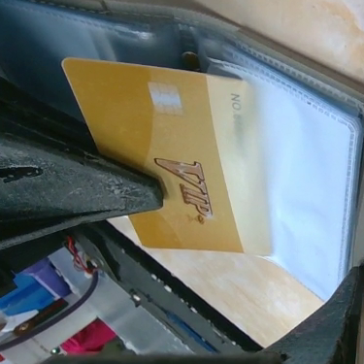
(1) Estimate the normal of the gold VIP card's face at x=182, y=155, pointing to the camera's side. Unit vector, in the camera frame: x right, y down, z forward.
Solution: (-0.35, 0.65, -0.68)
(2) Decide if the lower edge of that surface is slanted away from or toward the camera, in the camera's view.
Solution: away from the camera
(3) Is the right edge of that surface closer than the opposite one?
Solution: yes
